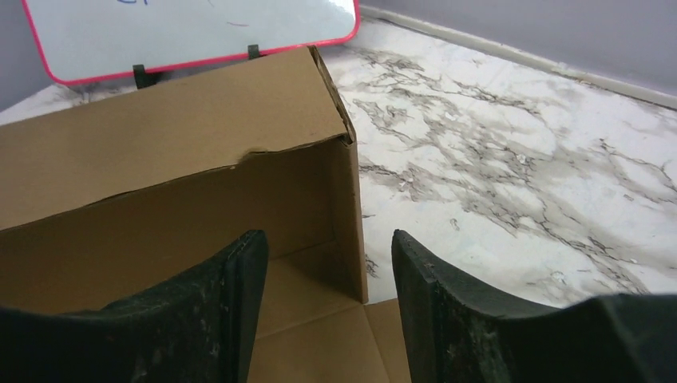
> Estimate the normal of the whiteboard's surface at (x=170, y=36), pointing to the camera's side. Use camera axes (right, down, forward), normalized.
x=-0.01, y=0.25, z=-0.97
